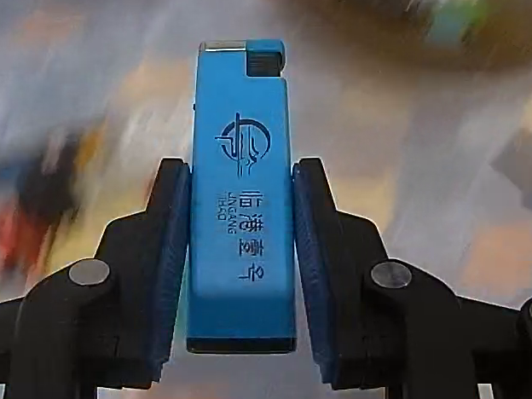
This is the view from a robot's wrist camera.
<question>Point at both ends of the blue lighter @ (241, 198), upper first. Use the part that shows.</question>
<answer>(237, 40) and (245, 355)</answer>
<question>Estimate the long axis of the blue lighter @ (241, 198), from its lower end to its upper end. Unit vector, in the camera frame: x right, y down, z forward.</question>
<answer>[-0.05, -0.93, 0.37]</answer>
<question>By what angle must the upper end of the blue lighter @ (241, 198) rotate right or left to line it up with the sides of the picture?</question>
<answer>turn it right by 1 degree</answer>
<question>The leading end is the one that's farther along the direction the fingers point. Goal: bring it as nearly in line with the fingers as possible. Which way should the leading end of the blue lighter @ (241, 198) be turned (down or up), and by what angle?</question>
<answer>turn it down by 35 degrees</answer>
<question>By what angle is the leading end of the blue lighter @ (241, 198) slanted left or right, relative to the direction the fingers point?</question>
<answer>left by 1 degree</answer>
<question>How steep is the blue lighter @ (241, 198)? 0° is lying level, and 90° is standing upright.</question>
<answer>10 degrees</answer>
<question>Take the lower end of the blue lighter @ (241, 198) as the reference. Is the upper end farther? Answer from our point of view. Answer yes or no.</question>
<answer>yes</answer>
